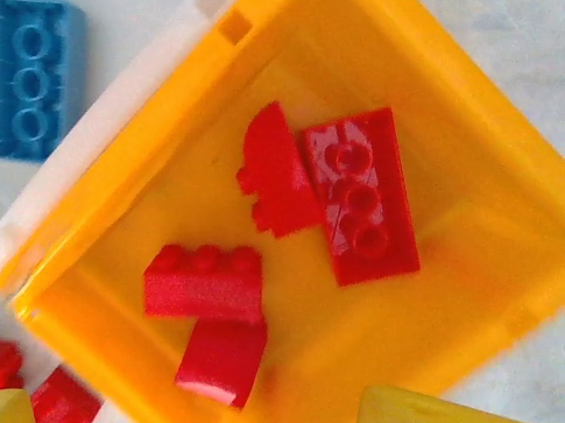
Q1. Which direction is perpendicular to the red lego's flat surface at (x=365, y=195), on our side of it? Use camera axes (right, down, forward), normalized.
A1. (0.02, 0.15, -0.99)

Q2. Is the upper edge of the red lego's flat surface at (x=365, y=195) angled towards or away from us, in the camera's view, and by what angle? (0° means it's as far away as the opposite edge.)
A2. Towards by 7°.

